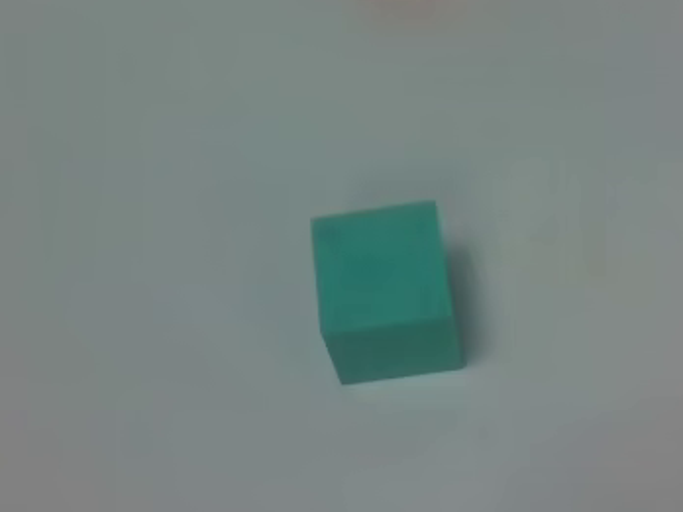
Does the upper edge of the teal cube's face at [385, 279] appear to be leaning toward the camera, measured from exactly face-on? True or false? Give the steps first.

Normal (right, down, forward): (-0.15, -0.52, -0.84)
Result: False.

